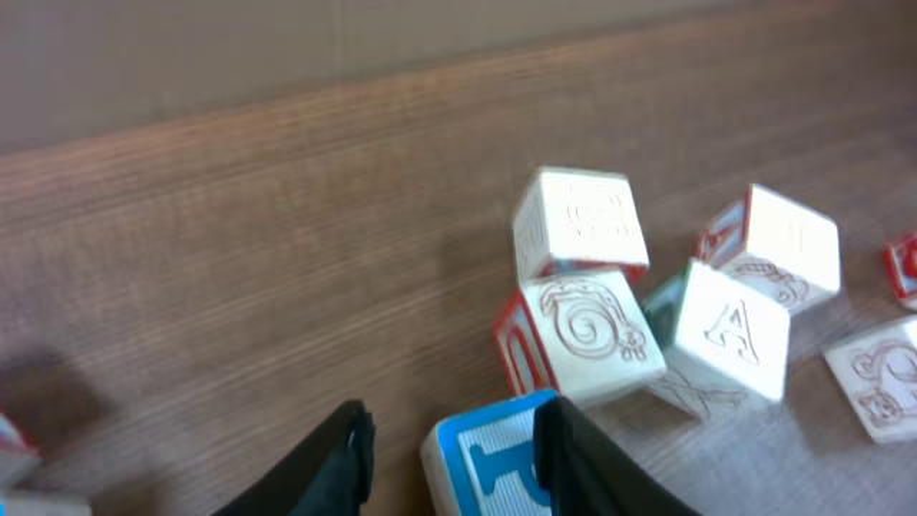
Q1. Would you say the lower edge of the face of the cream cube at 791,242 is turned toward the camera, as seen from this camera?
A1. yes

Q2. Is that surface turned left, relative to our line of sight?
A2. no

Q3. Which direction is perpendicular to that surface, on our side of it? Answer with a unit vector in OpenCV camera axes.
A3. (0.10, -0.53, -0.84)

